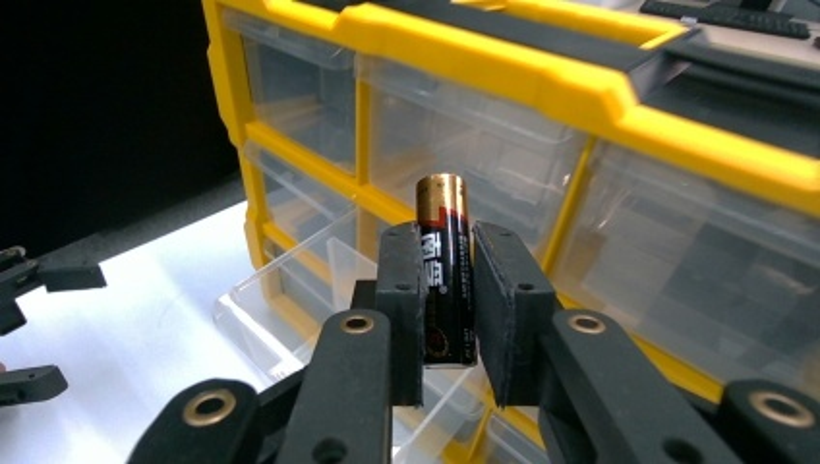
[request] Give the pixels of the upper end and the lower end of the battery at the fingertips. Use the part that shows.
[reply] x=442, y=174 and x=453, y=366
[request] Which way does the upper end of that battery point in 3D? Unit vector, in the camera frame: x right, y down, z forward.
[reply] (-0.03, -0.95, 0.30)
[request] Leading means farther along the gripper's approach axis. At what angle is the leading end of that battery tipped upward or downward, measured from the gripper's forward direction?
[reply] 54 deg upward
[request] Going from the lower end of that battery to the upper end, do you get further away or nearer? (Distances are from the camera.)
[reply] Further away
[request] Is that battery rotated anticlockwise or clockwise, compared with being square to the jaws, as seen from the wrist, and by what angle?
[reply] 2 deg anticlockwise
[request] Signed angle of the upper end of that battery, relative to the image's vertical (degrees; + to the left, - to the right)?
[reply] 3
